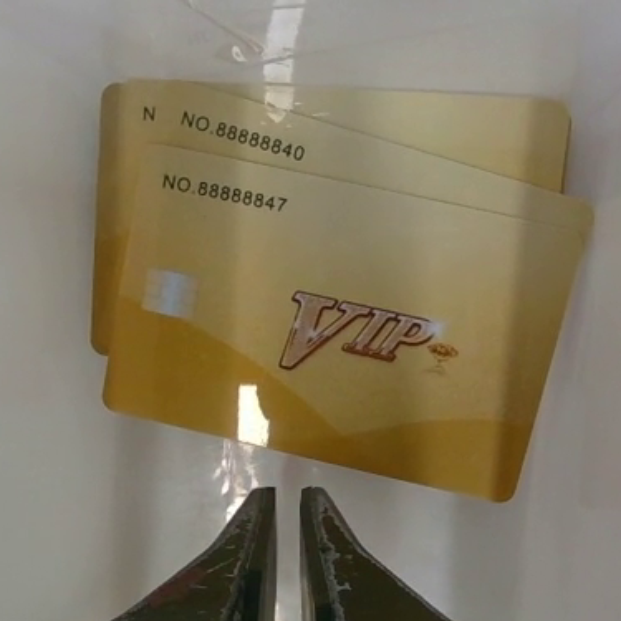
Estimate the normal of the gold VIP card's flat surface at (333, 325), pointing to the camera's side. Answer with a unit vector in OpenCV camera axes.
x=-0.01, y=-0.05, z=-1.00
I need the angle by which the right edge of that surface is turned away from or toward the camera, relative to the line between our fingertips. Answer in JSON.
{"direction": "toward", "degrees": 2}
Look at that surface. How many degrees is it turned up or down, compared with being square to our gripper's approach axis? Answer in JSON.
{"direction": "up", "degrees": 45}
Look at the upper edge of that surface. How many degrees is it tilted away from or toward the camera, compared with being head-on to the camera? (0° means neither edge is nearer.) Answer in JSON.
{"direction": "away", "degrees": 2}
